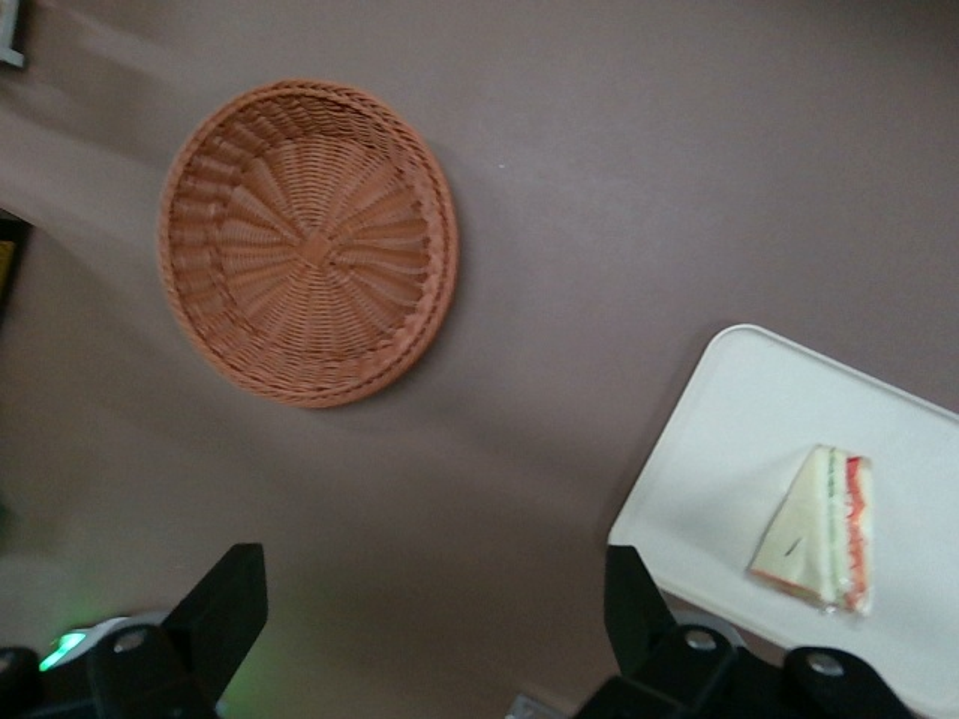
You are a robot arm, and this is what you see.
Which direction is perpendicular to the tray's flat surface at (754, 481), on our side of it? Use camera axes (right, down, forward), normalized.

(-0.14, 0.12, -0.98)

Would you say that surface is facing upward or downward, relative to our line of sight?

Down.

